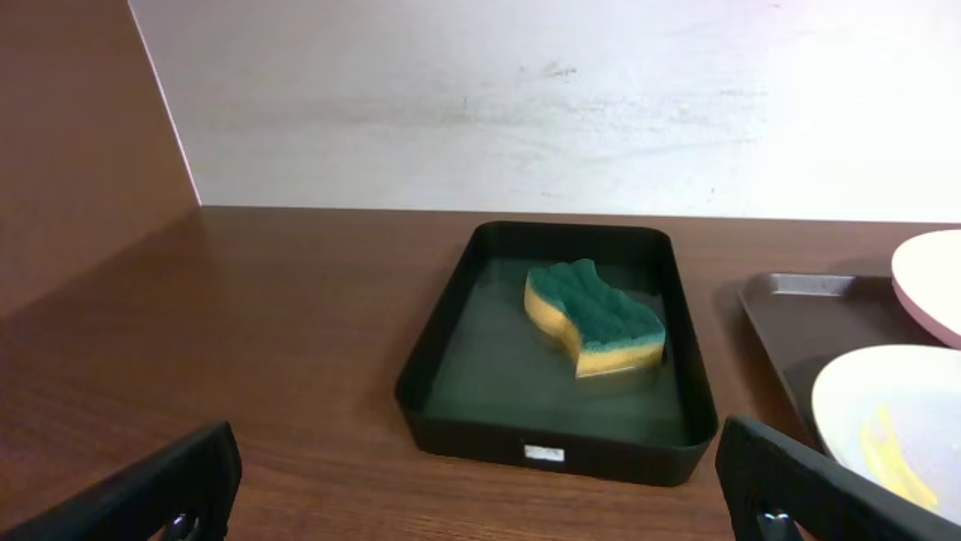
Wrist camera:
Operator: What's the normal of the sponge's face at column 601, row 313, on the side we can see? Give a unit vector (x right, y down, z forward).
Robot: [-0.05, -0.85, -0.52]
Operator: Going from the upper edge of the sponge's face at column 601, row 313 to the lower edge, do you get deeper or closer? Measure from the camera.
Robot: closer
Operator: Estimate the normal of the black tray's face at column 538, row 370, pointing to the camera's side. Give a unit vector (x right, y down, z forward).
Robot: [-0.04, -0.86, -0.50]
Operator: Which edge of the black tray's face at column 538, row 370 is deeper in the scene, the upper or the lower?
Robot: upper
